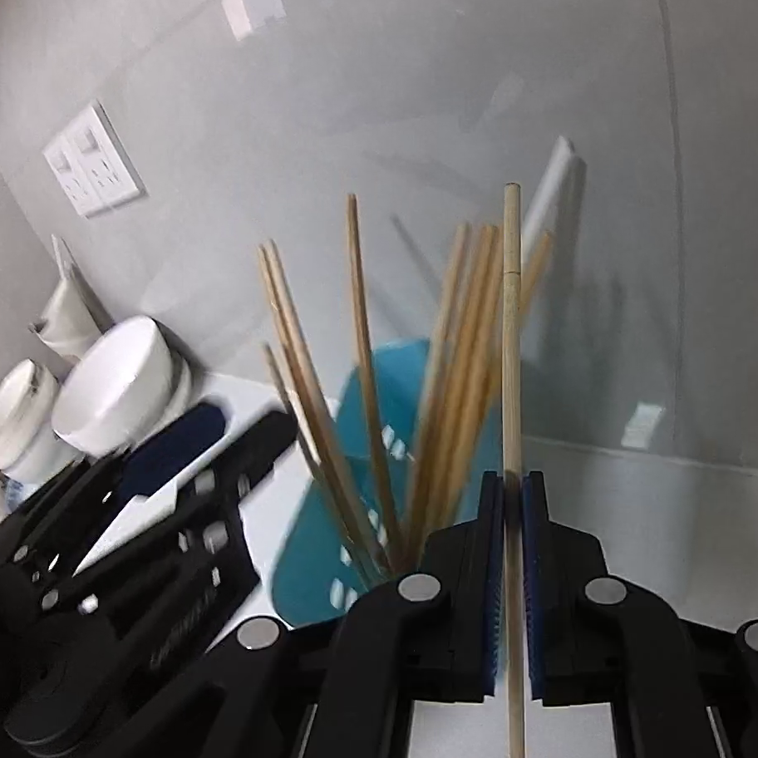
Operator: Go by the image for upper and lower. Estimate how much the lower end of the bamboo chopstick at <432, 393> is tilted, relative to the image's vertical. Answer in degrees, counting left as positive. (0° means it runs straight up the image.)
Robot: 10
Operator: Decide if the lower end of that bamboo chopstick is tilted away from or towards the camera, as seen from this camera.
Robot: away
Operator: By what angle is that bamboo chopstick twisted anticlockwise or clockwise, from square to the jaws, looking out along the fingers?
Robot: clockwise by 12°
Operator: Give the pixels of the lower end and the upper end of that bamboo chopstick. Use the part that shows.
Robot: <407, 563> and <464, 223>
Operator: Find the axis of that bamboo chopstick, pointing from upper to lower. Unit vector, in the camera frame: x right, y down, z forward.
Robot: [-0.13, 0.93, 0.34]
